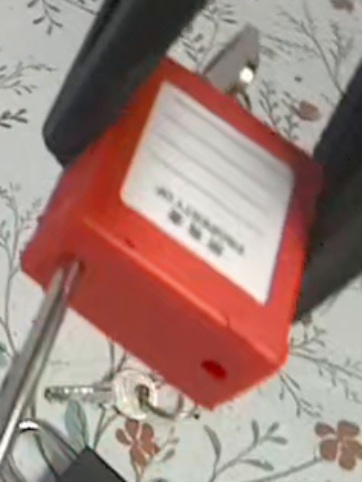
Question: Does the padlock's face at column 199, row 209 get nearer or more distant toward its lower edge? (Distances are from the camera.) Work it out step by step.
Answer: Normal (right, down, forward): x=0.56, y=-0.47, z=-0.69
Result: nearer

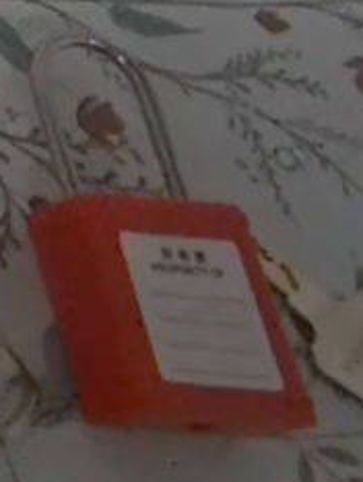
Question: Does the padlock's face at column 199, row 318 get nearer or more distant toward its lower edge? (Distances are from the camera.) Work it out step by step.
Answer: Normal (right, down, forward): x=0.62, y=-0.28, z=-0.74
Result: nearer

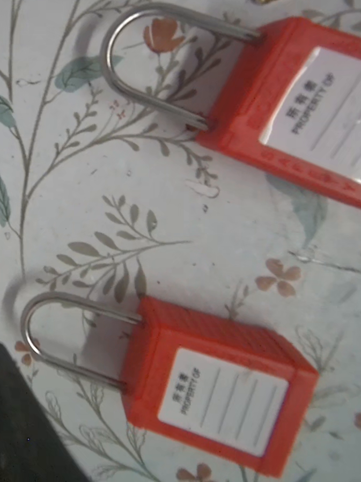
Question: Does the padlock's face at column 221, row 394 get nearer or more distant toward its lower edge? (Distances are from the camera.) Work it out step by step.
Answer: Normal (right, down, forward): x=0.27, y=0.34, z=-0.90
Result: more distant

